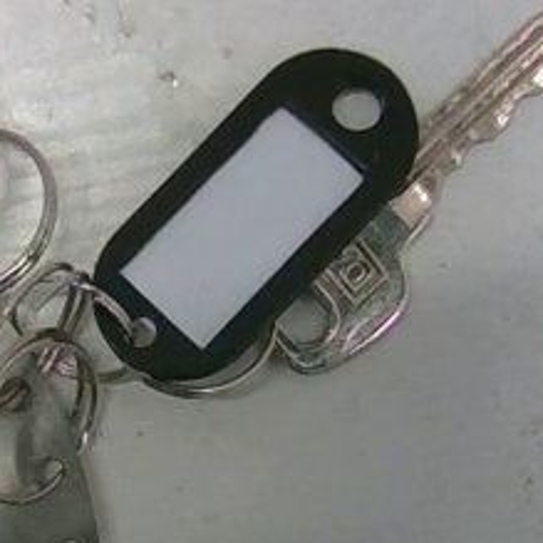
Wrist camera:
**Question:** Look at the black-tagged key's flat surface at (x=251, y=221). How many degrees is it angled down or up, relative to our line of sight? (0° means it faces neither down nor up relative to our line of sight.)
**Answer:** up by 18°

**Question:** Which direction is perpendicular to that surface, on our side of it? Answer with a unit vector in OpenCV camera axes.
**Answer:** x=0.12, y=-0.27, z=-0.95

